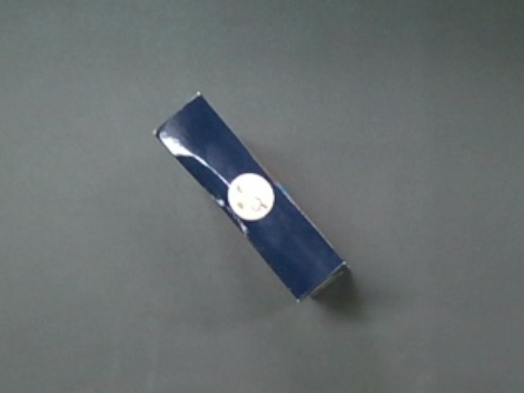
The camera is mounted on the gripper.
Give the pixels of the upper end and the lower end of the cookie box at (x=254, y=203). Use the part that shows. (x=176, y=112) and (x=325, y=286)
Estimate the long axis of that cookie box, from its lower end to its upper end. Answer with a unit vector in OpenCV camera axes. [-0.65, -0.74, 0.17]
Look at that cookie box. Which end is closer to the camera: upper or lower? Lower.
